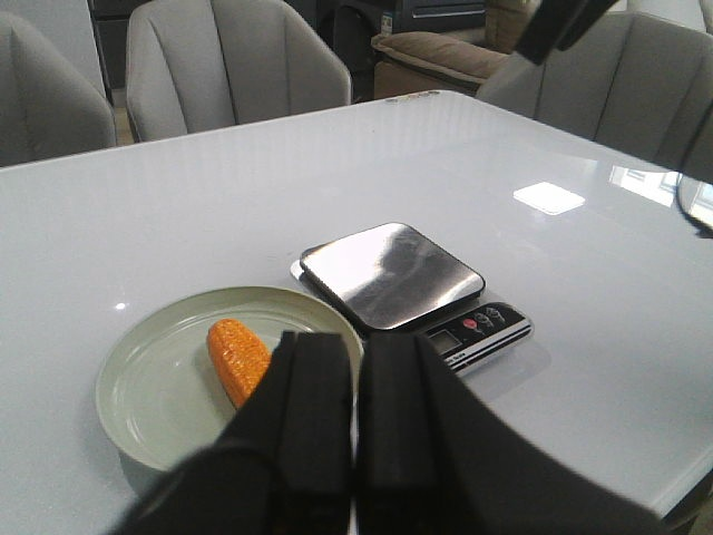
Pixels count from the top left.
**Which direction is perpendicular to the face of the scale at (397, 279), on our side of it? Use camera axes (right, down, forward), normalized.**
x=0.05, y=-0.82, z=-0.57

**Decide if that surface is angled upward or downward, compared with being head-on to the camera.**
Up

